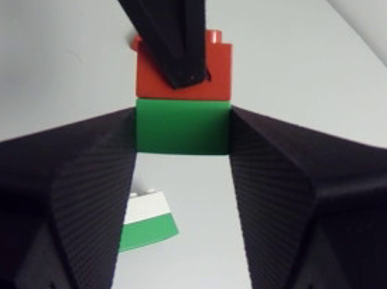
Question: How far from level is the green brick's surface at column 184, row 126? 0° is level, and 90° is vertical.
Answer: 44°

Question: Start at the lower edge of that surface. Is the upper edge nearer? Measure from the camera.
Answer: Yes

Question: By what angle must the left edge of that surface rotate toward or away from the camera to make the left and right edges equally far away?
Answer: Turn it away from the camera by 1°

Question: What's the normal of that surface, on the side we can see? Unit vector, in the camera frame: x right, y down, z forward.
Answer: (0.05, 0.25, -0.97)

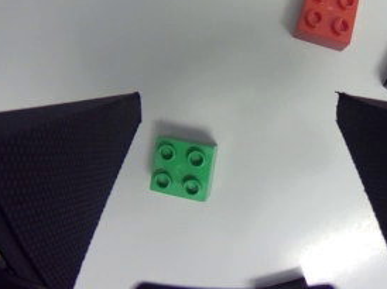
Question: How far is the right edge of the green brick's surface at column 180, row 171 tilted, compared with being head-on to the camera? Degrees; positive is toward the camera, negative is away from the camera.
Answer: 13

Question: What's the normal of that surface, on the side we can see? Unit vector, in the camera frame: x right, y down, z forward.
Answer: (-0.18, 0.04, -0.98)

